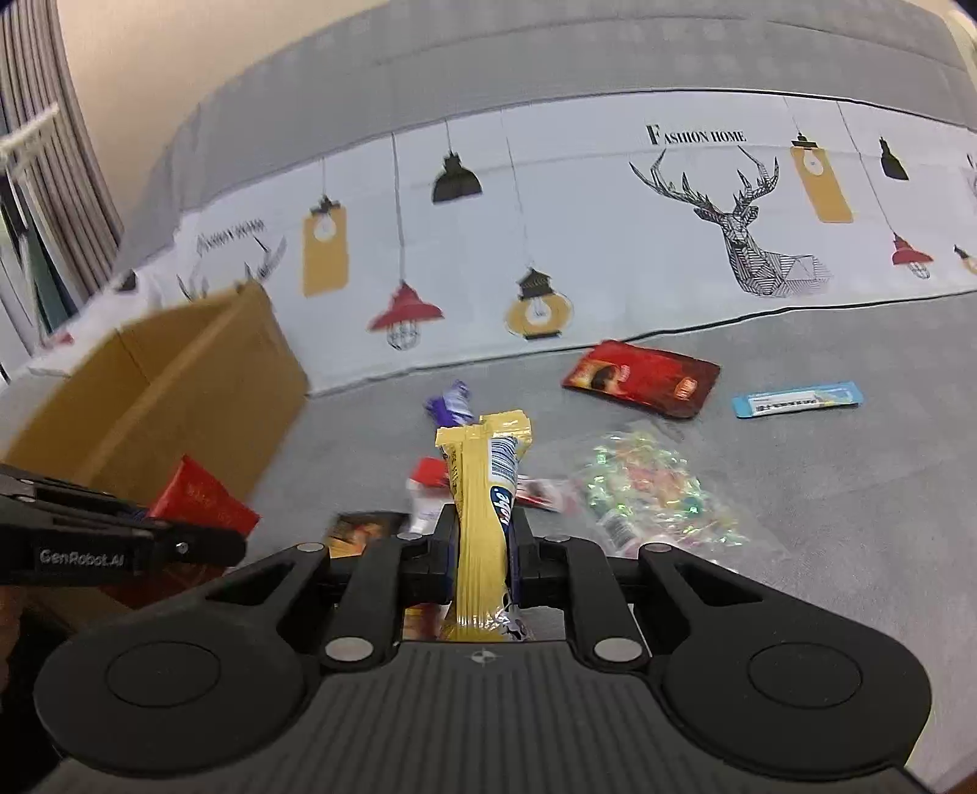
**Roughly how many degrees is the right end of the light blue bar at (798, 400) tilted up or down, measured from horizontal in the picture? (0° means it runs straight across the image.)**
up by 7 degrees

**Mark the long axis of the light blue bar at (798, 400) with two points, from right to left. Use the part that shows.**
(862, 391) and (732, 408)

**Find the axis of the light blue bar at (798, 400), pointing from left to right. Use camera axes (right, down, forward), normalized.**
(0.96, -0.12, -0.27)

